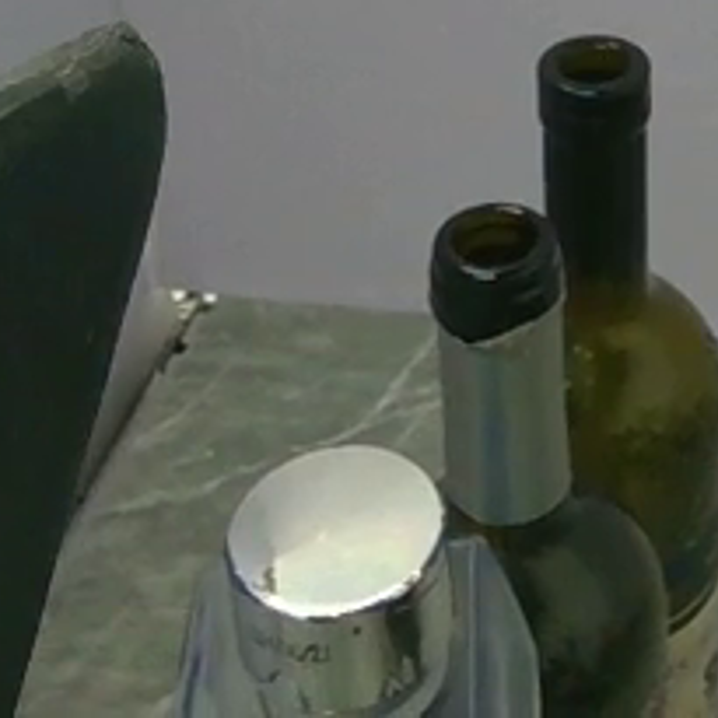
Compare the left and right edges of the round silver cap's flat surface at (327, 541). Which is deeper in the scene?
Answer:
The left edge
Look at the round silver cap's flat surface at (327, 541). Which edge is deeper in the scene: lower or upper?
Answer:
The upper edge
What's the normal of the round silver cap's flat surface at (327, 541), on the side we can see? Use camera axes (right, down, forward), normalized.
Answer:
[-0.10, -0.70, -0.71]
